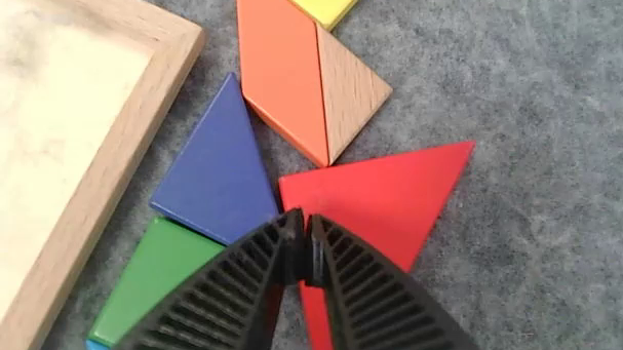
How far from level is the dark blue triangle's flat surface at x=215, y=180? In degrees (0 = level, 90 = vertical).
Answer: 1°
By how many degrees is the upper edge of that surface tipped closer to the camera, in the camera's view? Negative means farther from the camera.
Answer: -10
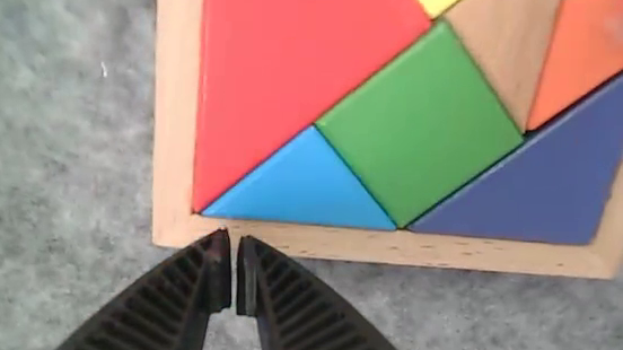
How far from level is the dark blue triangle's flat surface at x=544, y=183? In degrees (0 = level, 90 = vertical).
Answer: 3°
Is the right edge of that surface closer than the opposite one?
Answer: No
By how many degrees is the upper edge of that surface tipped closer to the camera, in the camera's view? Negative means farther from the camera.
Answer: 23
